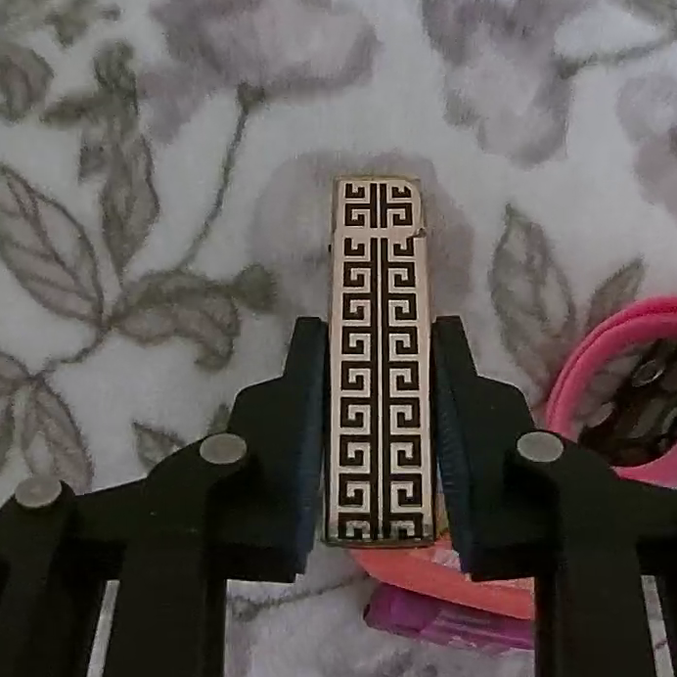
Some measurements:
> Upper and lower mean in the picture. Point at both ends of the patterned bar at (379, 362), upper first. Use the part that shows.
(378, 177) and (381, 546)
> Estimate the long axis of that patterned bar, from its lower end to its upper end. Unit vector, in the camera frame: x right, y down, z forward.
(0.02, -0.93, 0.36)
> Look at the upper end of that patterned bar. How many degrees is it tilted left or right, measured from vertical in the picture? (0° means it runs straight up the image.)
0°.
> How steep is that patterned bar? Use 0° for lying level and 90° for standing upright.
20°.
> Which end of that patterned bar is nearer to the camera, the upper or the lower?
Lower.
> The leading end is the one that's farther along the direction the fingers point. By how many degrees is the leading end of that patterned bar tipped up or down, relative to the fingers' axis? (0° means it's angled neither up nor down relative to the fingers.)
39° up.
